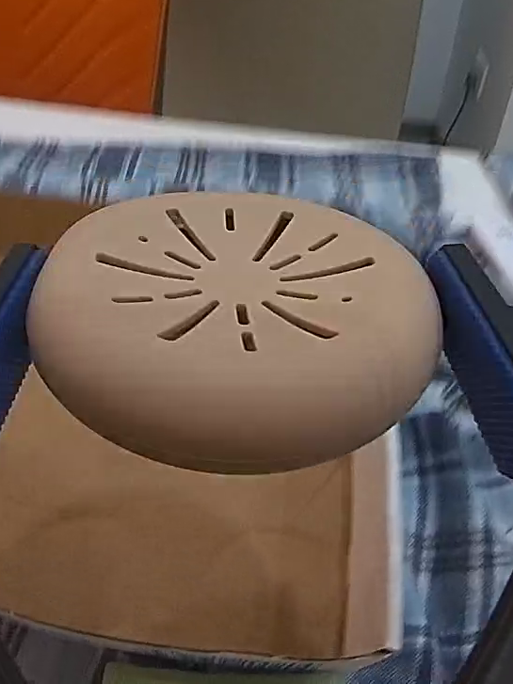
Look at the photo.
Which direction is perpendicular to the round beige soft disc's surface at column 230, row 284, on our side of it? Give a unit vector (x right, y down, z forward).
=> x=0.05, y=-0.71, z=-0.71
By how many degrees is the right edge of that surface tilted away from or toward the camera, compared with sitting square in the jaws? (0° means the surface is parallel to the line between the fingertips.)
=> 2 deg away from the camera
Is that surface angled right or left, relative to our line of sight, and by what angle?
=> 2 deg right
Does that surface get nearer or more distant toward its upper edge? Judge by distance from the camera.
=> more distant
